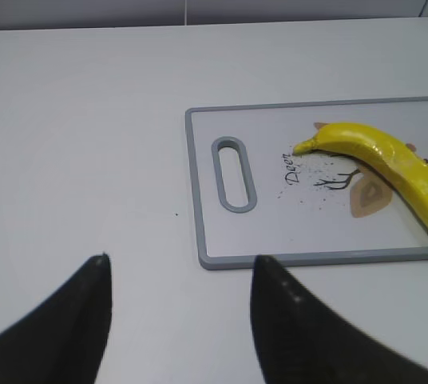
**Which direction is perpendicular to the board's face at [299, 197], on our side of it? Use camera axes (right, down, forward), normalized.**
(0.03, -0.63, -0.78)

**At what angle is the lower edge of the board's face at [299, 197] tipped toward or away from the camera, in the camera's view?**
Toward the camera by 39°.

